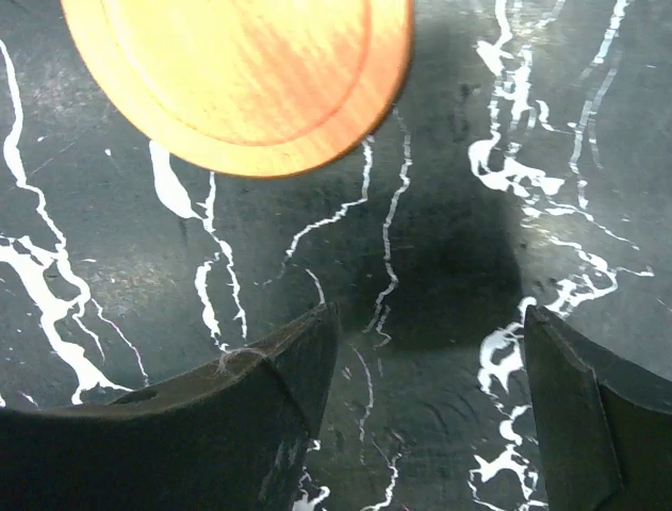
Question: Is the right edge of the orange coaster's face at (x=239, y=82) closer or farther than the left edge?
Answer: closer

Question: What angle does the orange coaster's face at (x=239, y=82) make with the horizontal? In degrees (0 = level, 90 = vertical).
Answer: 1 degree

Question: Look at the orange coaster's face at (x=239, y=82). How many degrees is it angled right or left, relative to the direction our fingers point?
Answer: right by 3 degrees

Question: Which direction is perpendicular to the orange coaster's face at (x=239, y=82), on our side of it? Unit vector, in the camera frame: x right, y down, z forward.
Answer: [-0.18, 0.34, -0.93]

